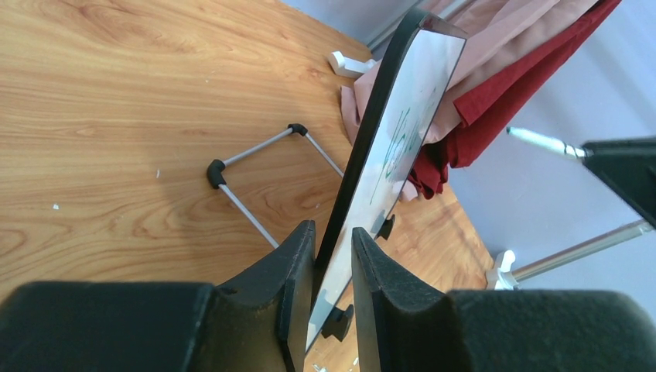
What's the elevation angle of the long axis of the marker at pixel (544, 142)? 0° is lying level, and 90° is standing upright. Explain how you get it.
Ends: left (506, 128); right (586, 157)
Axis, right to left (right, down, forward): x=-0.92, y=-0.36, z=0.13
Up: x=0.71, y=-0.47, z=-0.52
Result: 34°
